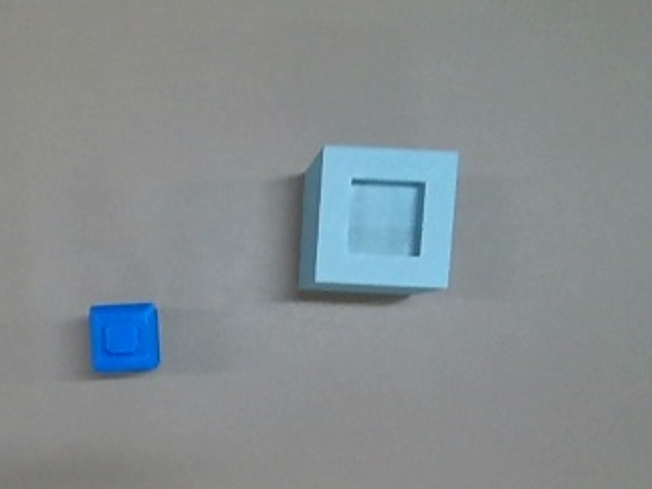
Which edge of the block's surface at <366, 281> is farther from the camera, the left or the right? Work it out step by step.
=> Normal (right, down, forward): x=0.17, y=-0.13, z=-0.98
Result: The right edge
